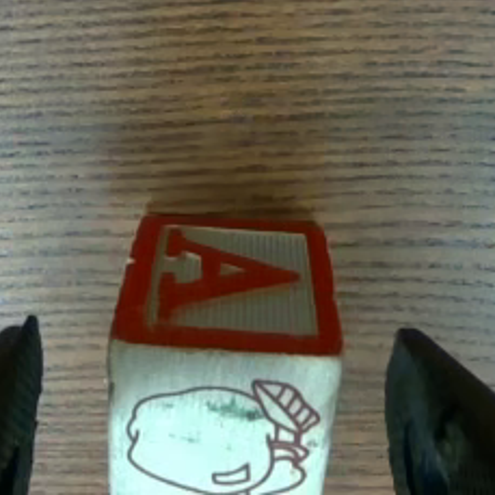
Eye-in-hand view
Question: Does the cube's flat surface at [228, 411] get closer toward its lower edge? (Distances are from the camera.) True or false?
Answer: false

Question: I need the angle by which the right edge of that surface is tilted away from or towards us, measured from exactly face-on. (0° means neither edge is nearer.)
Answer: 4° towards us

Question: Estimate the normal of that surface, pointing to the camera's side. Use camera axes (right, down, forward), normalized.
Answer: (-0.02, 0.46, -0.89)

